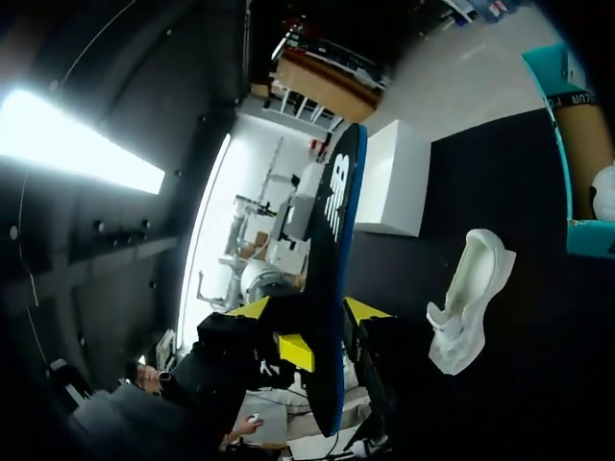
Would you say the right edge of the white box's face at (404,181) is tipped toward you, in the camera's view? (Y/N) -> N
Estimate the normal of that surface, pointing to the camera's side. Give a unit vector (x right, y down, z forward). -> [0.29, 0.06, -0.95]
